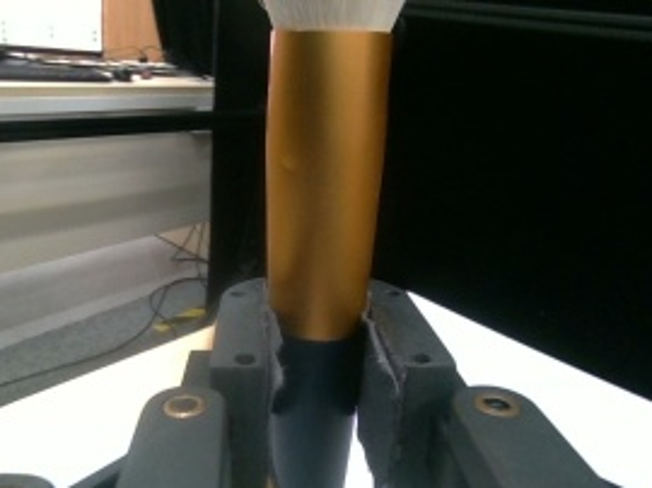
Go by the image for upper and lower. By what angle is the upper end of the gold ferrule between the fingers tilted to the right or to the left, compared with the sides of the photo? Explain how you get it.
Ends: upper (329, 30); lower (316, 340)
Result: 2 degrees right

